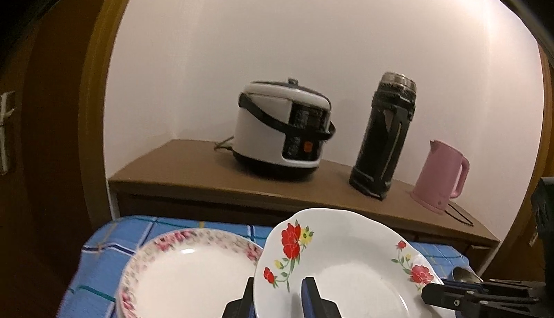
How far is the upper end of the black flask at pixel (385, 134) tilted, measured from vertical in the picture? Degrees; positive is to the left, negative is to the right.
-14
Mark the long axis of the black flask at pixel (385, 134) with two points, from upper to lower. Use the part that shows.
(398, 73) and (367, 195)
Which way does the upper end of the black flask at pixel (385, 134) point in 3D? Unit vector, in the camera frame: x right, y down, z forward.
x=0.16, y=-0.97, z=-0.20
